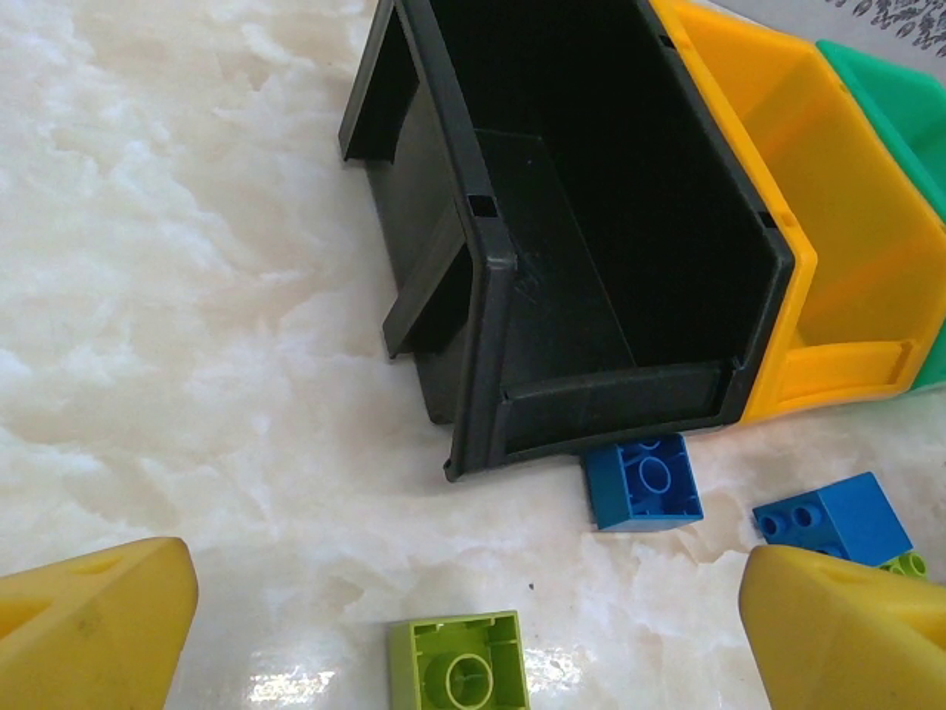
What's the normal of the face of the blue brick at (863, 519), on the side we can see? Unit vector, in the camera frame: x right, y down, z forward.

[0.39, -0.44, -0.81]

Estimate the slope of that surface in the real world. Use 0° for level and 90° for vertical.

0 degrees

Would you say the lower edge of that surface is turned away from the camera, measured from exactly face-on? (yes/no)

no

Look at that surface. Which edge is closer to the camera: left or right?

left

